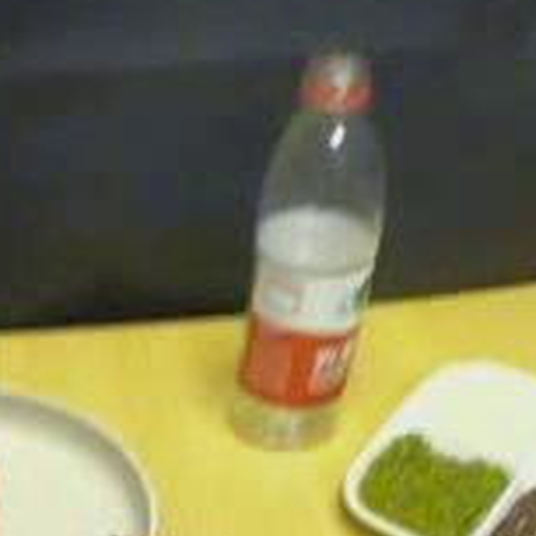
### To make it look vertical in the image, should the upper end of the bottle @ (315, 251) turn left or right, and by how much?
turn it 10 degrees left

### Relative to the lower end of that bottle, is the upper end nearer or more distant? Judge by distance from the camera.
nearer

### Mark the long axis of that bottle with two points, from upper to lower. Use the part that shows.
(341, 53) and (274, 448)

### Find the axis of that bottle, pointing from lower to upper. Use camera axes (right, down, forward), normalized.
(0.13, -0.93, -0.35)

